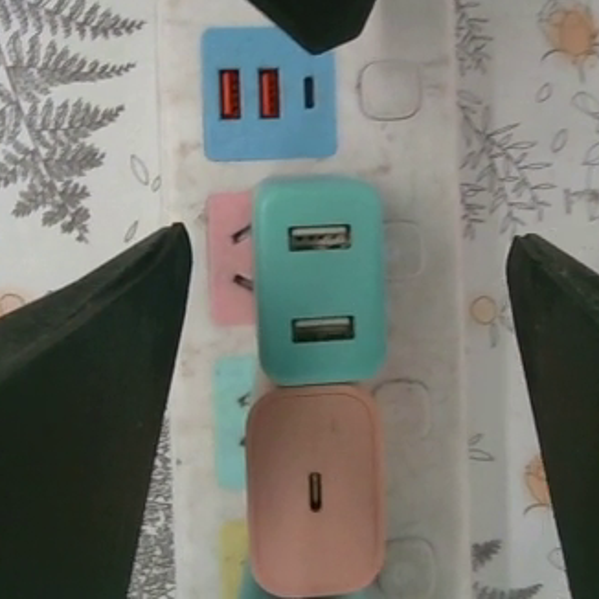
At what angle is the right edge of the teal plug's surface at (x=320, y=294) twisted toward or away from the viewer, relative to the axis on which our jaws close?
away from the viewer by 7 degrees
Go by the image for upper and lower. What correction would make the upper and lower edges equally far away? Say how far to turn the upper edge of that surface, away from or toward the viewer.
turn it away from the viewer by 6 degrees
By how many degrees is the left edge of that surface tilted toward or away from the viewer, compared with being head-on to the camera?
toward the viewer by 4 degrees
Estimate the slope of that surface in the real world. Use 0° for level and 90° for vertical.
4 degrees
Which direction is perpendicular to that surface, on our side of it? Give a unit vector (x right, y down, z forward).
[0.04, 0.12, -0.99]
